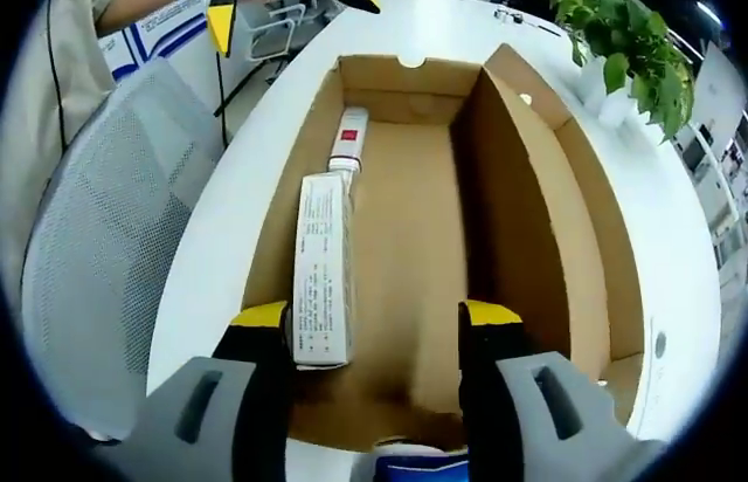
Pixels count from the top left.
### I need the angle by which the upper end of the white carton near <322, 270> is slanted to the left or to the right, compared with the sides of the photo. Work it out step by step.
Ends: upper <327, 171>; lower <322, 368>
Result: Right by 1 degree

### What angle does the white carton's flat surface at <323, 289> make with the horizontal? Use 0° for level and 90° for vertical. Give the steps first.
Normal (right, down, forward): (0.01, -0.42, -0.91)
Up: (-0.03, -0.41, -0.91)
Result: 2 degrees

